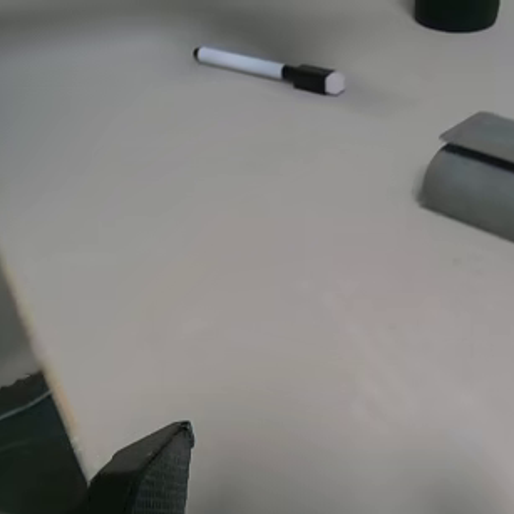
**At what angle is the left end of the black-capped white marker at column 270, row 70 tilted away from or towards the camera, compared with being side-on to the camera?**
Away from the camera by 38 deg.

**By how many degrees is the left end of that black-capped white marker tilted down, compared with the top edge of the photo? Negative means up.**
-12

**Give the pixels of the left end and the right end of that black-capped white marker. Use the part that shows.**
column 194, row 53 and column 344, row 86

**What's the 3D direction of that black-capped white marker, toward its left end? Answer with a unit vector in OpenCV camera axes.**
x=-0.77, y=-0.28, z=0.57

